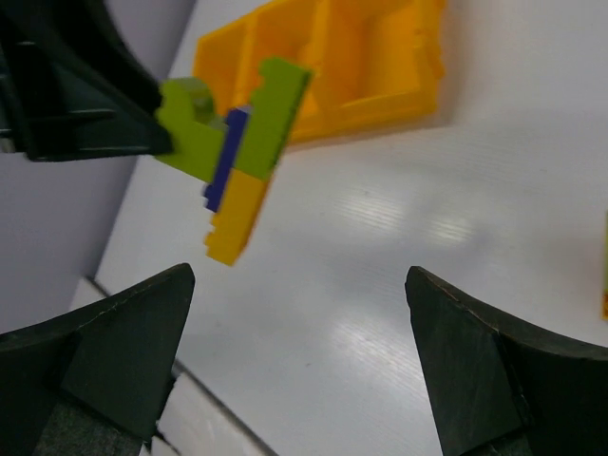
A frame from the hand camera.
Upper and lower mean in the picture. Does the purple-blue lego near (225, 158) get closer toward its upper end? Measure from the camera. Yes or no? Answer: yes
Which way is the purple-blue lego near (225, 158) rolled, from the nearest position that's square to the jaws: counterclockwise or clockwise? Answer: CW
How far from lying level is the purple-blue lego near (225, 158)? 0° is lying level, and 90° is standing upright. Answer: 16 deg
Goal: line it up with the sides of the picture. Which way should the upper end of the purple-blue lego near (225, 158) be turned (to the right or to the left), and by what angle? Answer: turn it left by 18 deg
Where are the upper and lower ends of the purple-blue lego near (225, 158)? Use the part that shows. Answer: (243, 104) and (209, 210)
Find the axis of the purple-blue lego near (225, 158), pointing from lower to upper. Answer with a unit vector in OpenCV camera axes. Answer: [0.37, -0.82, -0.44]
